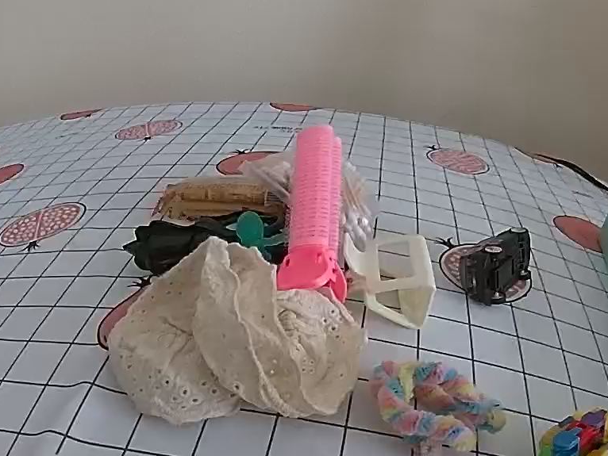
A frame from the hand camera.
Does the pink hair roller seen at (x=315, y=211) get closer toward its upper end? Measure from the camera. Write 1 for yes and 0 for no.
0
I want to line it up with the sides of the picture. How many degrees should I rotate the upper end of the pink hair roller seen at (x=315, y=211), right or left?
turn it 6 degrees left
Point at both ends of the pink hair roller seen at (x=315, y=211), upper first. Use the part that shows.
(x=324, y=124) and (x=307, y=299)
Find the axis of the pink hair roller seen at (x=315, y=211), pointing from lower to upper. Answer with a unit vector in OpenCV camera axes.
x=0.09, y=-0.85, z=0.52
